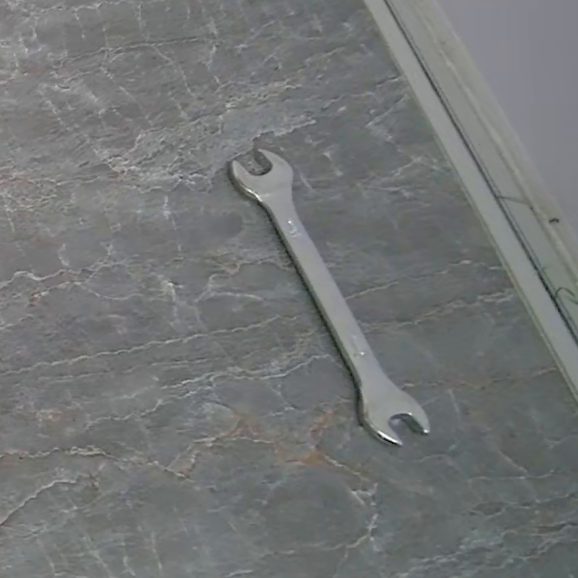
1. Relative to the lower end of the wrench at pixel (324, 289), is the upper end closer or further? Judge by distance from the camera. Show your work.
Ends: upper (251, 151); lower (405, 442)
Axis, lower to upper (right, down, forward): [-0.36, -0.89, 0.28]
Result: Further.
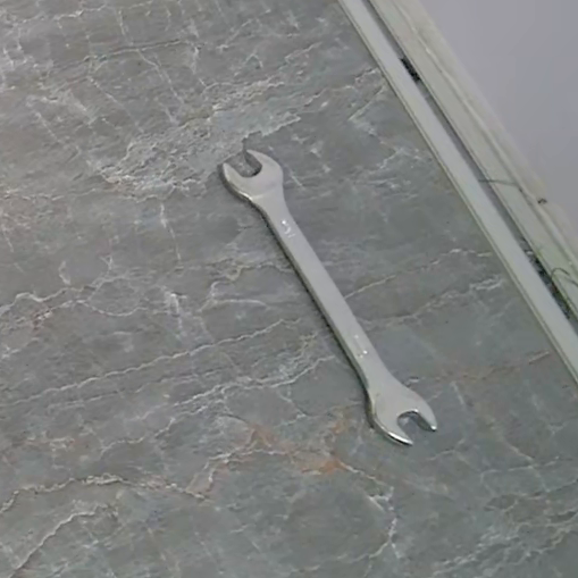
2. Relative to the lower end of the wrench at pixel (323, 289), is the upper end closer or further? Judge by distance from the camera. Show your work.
Ends: upper (241, 153); lower (416, 441)
Axis, lower to upper (right, down, forward): [-0.43, -0.85, 0.31]
Result: Further.
